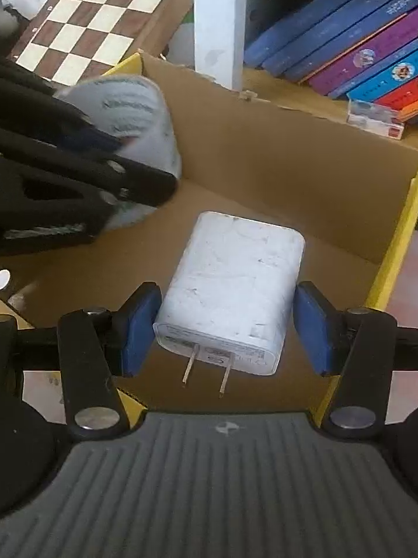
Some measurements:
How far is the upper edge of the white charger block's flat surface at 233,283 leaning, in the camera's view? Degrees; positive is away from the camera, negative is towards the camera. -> 31
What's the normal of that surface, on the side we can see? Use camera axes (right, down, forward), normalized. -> x=-0.02, y=-0.52, z=-0.85
